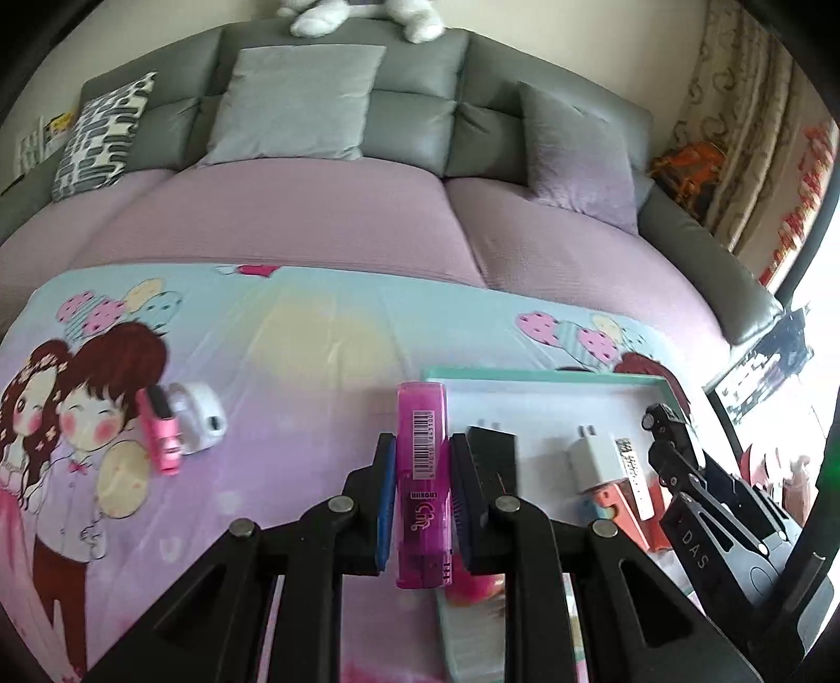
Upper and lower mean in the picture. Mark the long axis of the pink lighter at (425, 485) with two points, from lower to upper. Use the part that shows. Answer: (427, 588) and (423, 382)
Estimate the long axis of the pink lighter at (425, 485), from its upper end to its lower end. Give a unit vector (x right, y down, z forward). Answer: x=0.02, y=0.89, z=-0.45
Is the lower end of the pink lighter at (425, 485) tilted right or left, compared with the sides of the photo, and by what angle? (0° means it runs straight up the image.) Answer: 1 degree right.
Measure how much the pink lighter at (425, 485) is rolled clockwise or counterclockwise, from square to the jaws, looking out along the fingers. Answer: 1 degree counterclockwise.
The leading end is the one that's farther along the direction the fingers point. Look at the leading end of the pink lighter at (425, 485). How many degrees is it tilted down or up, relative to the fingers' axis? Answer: 51 degrees up.
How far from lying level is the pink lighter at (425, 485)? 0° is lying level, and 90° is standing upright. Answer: 16 degrees.
